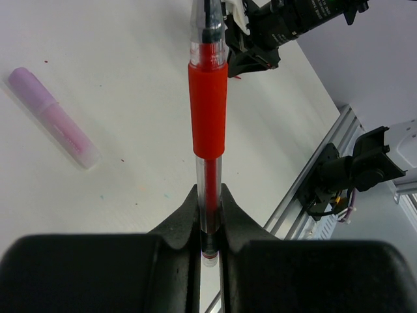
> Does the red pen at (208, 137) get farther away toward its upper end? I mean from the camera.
No.
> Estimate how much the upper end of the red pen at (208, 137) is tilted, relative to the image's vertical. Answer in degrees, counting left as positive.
1
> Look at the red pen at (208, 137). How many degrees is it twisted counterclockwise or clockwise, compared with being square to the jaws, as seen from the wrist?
0°.
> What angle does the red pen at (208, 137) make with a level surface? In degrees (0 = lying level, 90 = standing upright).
46°.
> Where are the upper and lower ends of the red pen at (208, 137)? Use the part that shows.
(206, 0) and (210, 265)
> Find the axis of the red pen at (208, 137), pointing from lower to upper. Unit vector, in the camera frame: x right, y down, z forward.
x=-0.01, y=-0.74, z=-0.67
